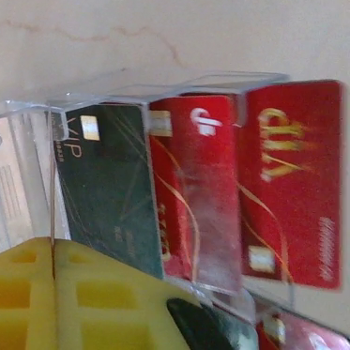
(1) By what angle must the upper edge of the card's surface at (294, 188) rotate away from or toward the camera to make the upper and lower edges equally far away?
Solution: turn it away from the camera by 26°
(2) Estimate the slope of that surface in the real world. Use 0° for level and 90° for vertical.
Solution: 42°
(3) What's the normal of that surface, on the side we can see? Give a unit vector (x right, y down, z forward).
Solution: x=-0.03, y=0.41, z=-0.91
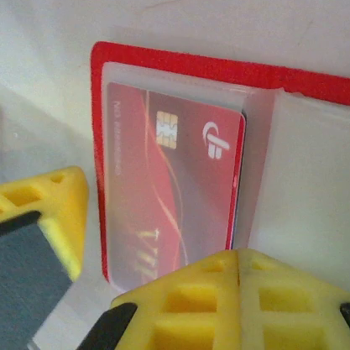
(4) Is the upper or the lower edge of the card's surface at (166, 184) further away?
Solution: lower
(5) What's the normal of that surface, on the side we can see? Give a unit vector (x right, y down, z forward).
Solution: x=-0.68, y=0.27, z=-0.69
